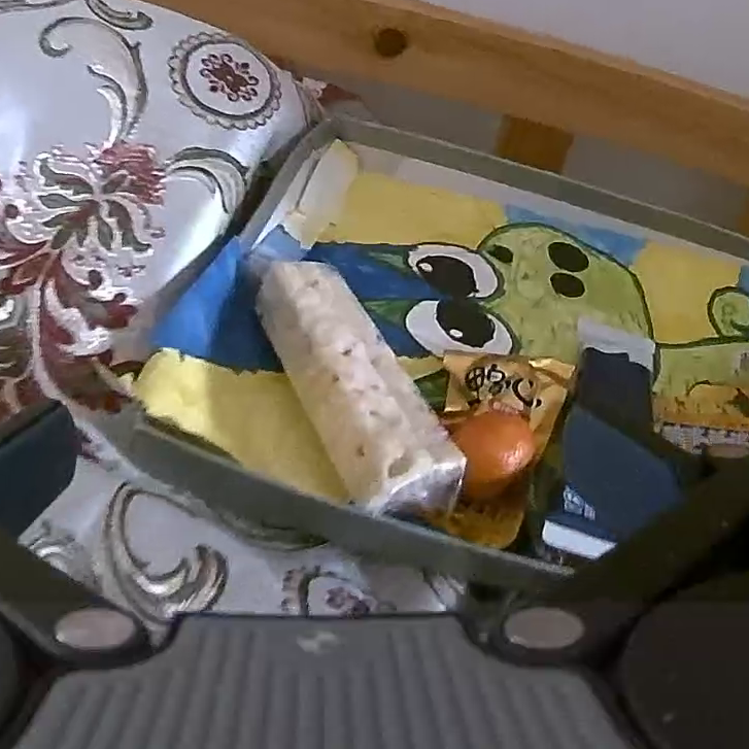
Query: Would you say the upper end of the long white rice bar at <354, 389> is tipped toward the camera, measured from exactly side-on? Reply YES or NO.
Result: NO
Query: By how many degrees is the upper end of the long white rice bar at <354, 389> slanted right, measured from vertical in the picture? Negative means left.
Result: -32
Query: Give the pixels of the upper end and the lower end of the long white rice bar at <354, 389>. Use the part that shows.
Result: <273, 259> and <435, 517>
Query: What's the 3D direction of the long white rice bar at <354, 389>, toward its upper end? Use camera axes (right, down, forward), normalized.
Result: x=-0.45, y=-0.68, z=0.58
